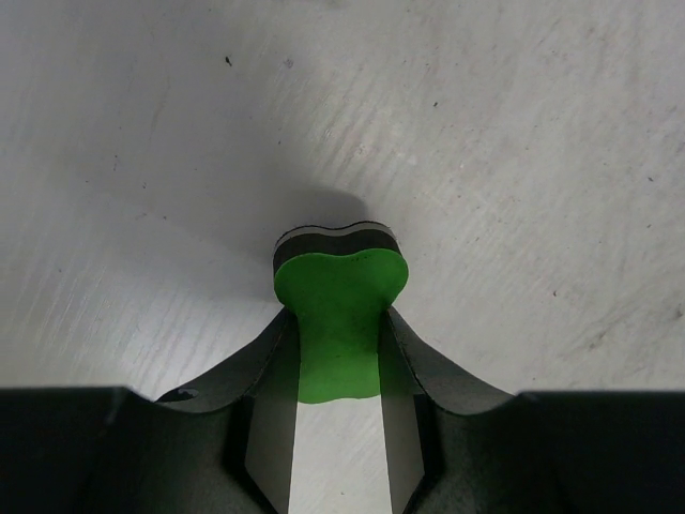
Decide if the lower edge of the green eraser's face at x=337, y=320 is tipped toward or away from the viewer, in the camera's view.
Away.
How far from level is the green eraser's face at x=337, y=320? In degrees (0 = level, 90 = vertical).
9°.
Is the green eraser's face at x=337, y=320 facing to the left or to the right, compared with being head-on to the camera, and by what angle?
Right by 7°.
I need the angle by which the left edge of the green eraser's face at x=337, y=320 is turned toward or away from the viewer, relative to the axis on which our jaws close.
Toward by 6°.
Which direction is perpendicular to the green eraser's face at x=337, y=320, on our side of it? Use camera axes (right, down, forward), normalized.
x=0.09, y=0.57, z=-0.82
